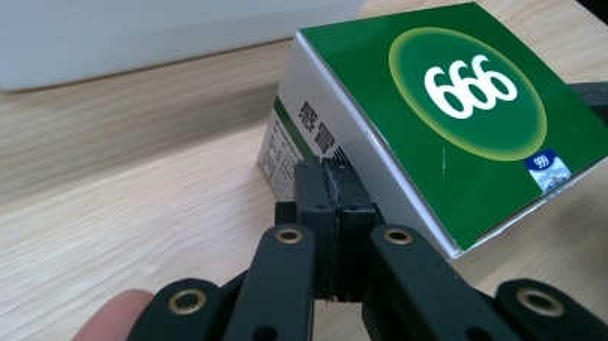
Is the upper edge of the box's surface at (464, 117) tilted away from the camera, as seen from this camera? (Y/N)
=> Y
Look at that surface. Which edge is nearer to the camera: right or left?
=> the left edge
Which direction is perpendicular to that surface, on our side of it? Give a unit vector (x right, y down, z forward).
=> x=0.20, y=-0.46, z=-0.86
